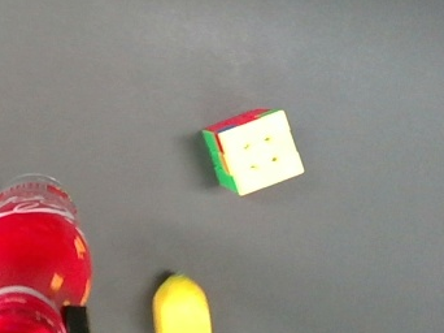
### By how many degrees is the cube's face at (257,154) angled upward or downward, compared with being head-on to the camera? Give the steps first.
Normal (right, down, forward): [0.31, 0.10, -0.94]
Result: 5 degrees downward

